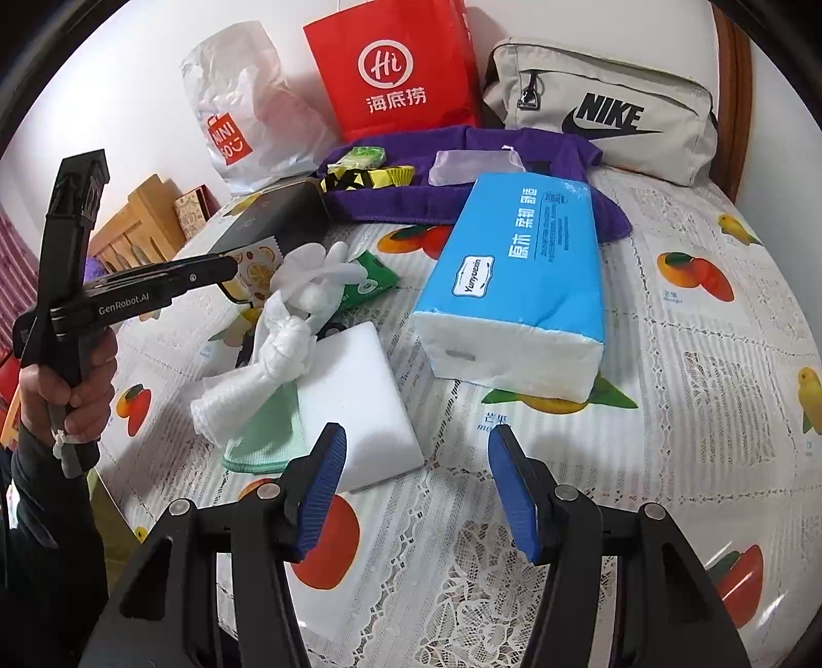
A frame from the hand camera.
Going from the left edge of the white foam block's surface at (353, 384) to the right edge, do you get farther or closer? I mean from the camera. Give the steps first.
Normal (right, down, forward): [-0.19, -0.61, -0.77]
Result: closer
